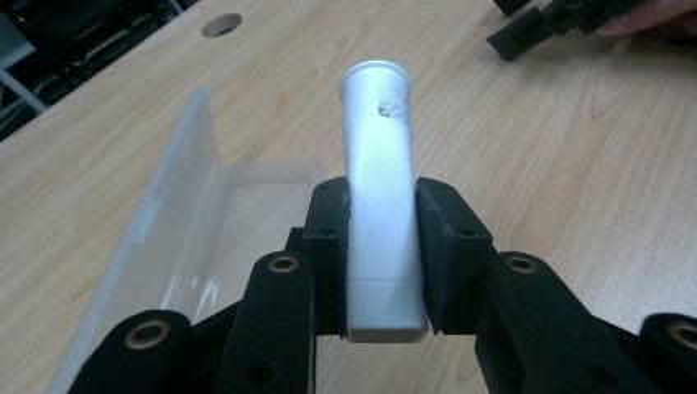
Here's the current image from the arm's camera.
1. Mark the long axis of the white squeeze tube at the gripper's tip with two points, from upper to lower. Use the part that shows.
(375, 61) and (388, 342)
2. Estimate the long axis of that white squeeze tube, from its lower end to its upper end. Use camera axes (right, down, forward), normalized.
(0.00, -0.91, 0.42)
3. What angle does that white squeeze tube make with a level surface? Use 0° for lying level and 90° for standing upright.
10 degrees
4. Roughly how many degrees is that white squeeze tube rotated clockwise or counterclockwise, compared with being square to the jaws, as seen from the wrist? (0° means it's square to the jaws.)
Counterclockwise by 1 degree
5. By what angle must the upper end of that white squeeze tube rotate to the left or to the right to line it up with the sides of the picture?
Turn it to the right by 3 degrees
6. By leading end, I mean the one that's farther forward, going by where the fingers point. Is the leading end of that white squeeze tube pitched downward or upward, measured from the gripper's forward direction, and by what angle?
Upward by 47 degrees
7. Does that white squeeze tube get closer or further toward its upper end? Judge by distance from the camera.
Further
